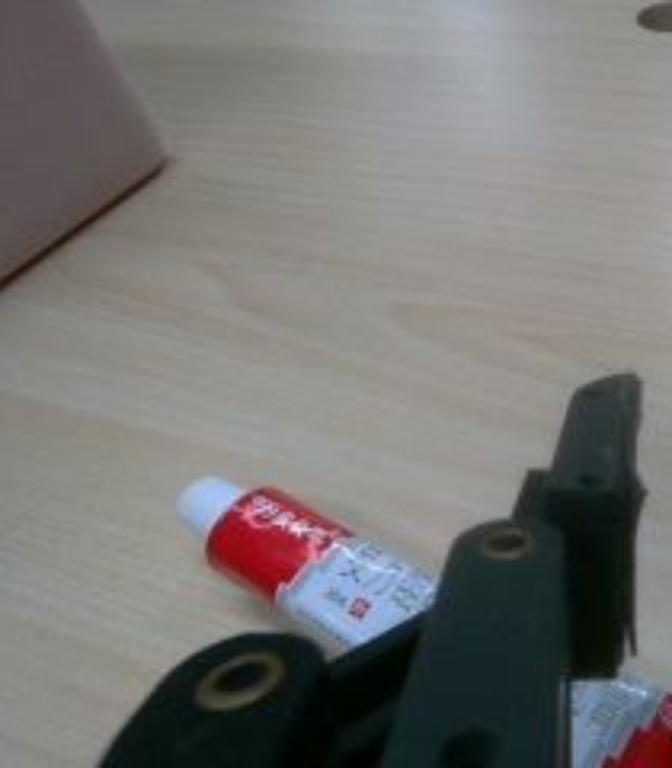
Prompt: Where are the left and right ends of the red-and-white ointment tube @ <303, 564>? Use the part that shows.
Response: <182, 495> and <415, 628>

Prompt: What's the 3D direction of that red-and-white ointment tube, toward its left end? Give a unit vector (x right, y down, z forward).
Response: (-0.68, -0.34, 0.65)

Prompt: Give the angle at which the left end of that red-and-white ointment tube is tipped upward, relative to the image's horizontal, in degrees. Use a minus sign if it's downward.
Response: 30

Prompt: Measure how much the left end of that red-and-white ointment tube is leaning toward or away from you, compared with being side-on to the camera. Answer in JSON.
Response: {"direction": "away", "degrees": 36}

